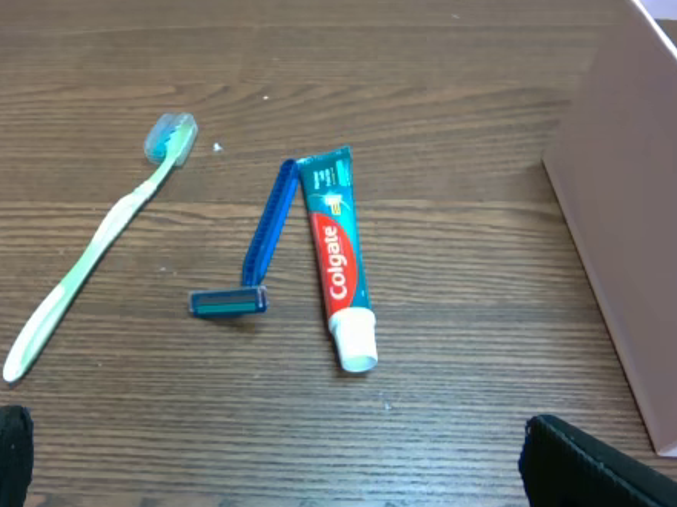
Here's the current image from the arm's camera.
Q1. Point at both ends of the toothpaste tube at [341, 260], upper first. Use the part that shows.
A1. [322, 150] and [359, 372]

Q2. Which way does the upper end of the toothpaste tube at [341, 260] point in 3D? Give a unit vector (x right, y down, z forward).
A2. (-0.13, -0.77, 0.62)

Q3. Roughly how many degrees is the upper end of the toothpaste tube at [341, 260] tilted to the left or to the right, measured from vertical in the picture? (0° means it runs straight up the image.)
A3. 9° left

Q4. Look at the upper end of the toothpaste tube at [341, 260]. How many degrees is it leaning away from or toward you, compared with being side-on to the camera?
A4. 40° away

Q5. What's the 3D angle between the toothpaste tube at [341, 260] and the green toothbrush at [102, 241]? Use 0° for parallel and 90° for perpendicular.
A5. 24°

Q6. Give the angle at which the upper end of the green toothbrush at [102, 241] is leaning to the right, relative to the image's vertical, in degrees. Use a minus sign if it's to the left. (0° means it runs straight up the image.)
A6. 36

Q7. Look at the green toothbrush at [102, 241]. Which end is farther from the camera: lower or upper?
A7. upper

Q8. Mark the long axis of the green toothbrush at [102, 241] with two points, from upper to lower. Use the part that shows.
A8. [193, 117] and [2, 379]

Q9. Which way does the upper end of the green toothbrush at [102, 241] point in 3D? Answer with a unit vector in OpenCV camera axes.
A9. (0.30, -0.76, 0.58)

